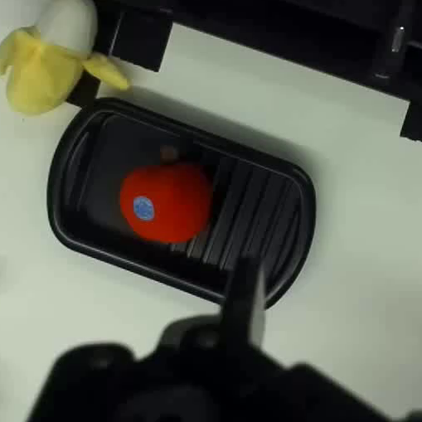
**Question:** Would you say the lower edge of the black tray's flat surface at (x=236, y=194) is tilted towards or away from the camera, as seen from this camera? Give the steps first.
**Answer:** Normal (right, down, forward): x=-0.23, y=0.19, z=-0.96
Result: away from the camera

